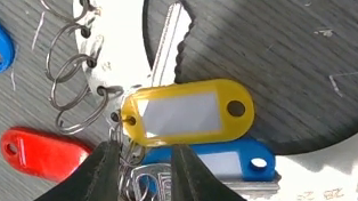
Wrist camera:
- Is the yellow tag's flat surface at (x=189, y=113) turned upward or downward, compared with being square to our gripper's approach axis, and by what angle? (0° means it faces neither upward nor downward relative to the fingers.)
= 33 degrees up.
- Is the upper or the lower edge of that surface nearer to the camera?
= Upper.
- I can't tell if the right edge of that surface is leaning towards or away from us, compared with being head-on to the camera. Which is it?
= Towards.
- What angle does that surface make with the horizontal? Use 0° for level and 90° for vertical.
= 5 degrees.
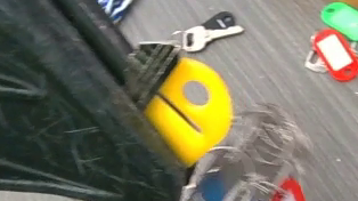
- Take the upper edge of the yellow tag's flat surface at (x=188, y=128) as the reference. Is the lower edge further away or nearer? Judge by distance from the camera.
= Further away.
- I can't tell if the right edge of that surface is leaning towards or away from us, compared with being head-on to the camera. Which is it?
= Towards.
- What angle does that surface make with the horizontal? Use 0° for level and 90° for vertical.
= 51 degrees.
